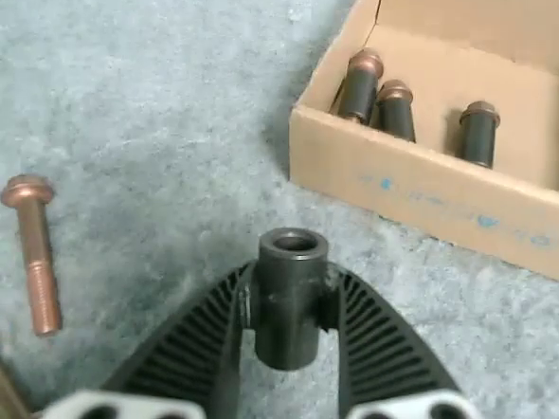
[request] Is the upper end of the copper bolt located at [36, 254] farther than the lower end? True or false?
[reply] True.
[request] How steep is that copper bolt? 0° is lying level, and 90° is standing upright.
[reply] 3 degrees.
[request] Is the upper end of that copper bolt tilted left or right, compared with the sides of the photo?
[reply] Left.
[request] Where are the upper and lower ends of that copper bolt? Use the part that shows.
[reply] [23, 174] and [49, 334]
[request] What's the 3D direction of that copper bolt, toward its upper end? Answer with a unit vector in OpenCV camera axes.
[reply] (-0.39, -0.81, 0.44)
